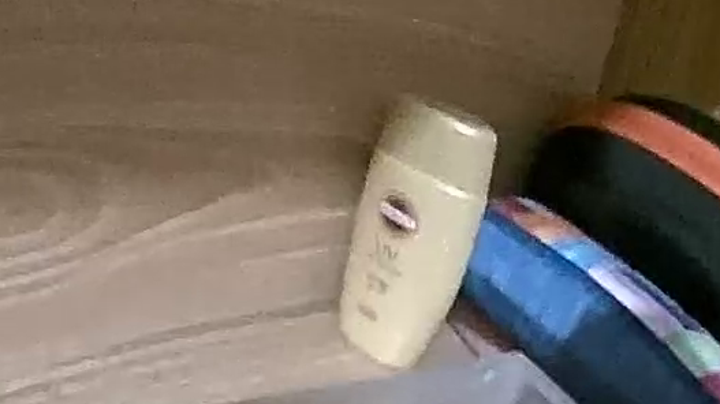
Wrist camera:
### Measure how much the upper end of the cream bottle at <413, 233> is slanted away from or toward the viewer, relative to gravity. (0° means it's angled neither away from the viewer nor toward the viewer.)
Toward by 1°

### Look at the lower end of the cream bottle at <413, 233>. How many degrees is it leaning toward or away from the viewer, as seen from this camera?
Away by 21°

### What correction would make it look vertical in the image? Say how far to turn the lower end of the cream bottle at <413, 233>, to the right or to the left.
Turn it right by 17°

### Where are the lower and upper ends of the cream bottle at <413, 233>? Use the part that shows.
<372, 360> and <448, 107>

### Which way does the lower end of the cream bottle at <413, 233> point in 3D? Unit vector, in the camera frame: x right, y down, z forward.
x=-0.26, y=0.91, z=0.33

